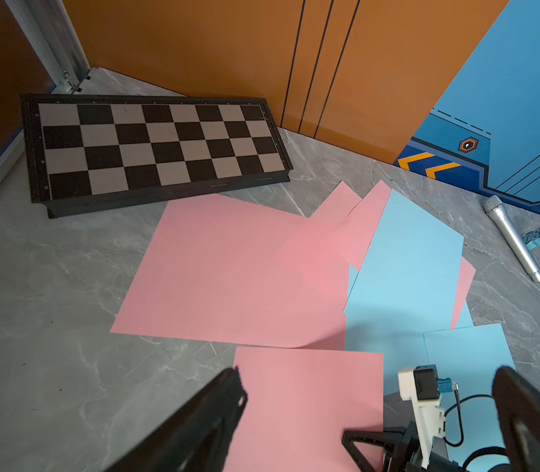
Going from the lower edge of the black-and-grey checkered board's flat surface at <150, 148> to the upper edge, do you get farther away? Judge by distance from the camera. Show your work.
Normal (right, down, forward): (0.11, -0.42, -0.90)
Result: yes
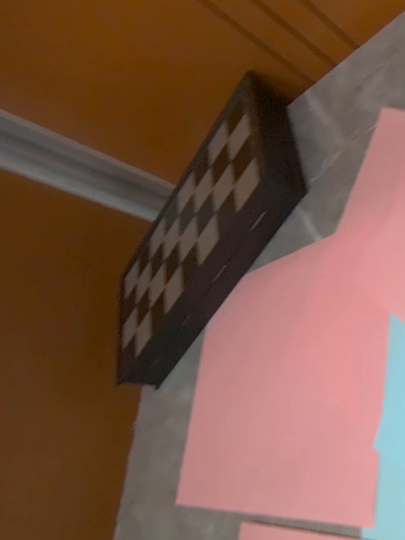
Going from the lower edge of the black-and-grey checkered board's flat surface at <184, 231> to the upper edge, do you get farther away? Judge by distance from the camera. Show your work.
Normal (right, down, forward): (-0.91, -0.29, -0.30)
Result: yes
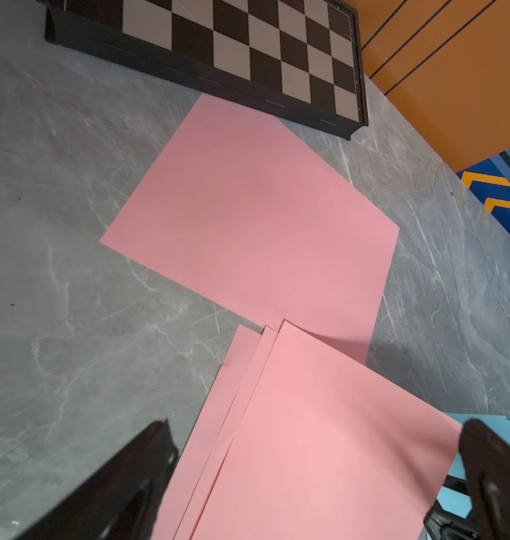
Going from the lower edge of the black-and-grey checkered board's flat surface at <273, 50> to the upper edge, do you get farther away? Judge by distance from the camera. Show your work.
Normal (right, down, forward): (0.38, -0.15, -0.91)
Result: yes
